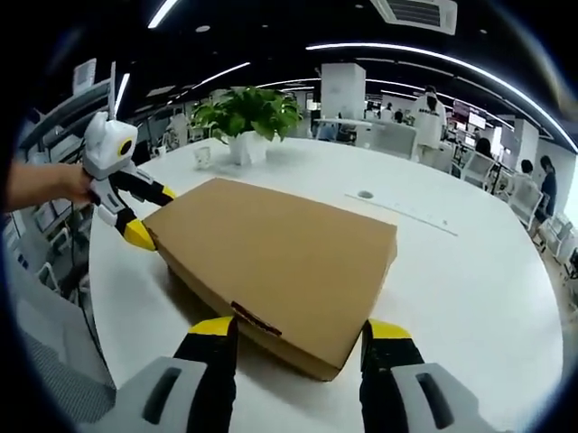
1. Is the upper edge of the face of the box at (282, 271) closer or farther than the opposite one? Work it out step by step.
Normal (right, down, forward): [-0.07, -0.82, -0.56]
Result: farther
